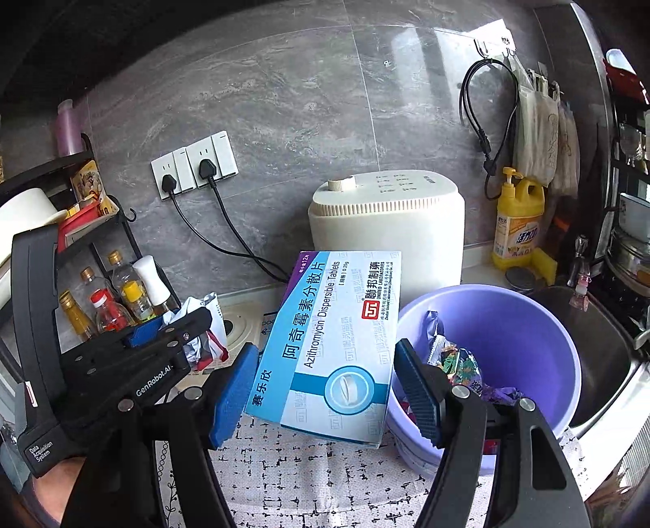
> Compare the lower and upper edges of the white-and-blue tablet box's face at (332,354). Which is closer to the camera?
lower
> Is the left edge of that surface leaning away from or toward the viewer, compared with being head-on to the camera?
away
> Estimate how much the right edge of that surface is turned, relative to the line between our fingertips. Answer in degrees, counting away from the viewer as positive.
-13
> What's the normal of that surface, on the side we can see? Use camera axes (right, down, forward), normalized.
[-0.21, -0.68, -0.70]
